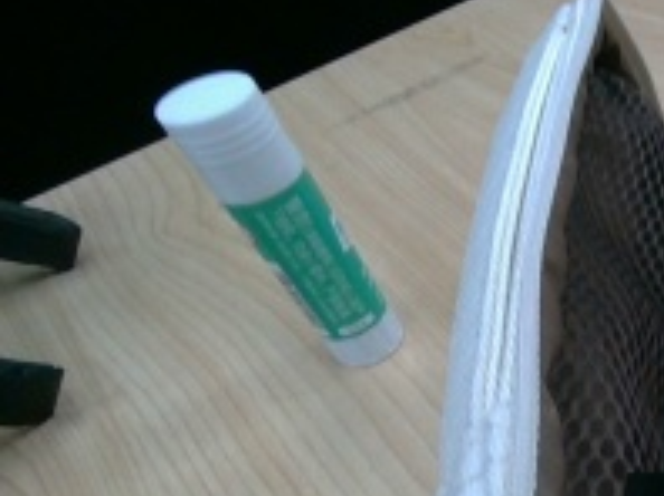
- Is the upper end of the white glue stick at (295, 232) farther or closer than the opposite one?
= Closer.
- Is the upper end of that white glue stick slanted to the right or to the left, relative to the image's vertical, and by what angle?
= 35° to the left.
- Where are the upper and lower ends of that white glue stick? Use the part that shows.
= (190, 81) and (383, 360)
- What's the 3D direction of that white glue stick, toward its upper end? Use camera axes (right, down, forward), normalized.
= [-0.42, -0.74, -0.52]
